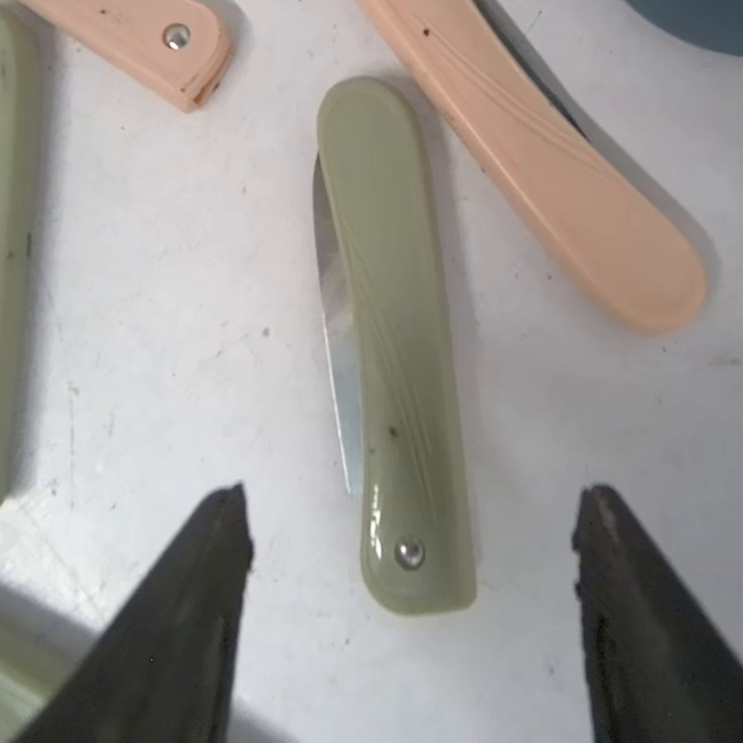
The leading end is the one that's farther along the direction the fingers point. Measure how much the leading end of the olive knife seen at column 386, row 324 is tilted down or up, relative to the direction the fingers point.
51 degrees up
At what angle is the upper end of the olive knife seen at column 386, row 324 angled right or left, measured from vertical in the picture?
8 degrees left
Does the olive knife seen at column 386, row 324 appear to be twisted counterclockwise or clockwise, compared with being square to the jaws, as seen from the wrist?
Counterclockwise
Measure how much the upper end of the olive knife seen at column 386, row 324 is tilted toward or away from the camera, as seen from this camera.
2 degrees toward
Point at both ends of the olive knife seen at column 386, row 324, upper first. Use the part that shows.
column 351, row 77 and column 427, row 616
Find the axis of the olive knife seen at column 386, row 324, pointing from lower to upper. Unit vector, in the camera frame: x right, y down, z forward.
[-0.16, -0.98, -0.09]
